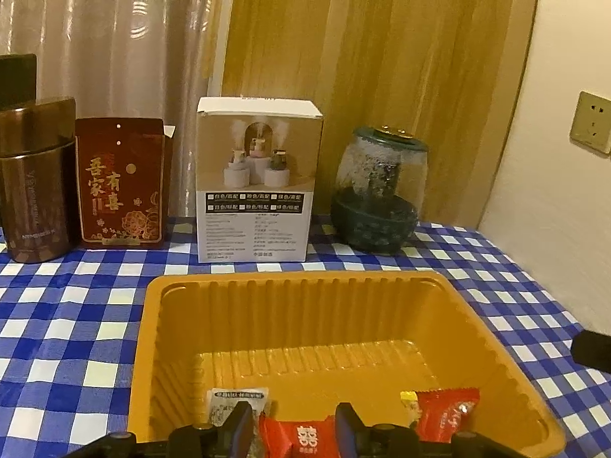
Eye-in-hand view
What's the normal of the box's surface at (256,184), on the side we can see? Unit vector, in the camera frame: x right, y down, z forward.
x=0.19, y=0.43, z=-0.88
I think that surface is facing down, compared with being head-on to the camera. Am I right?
yes
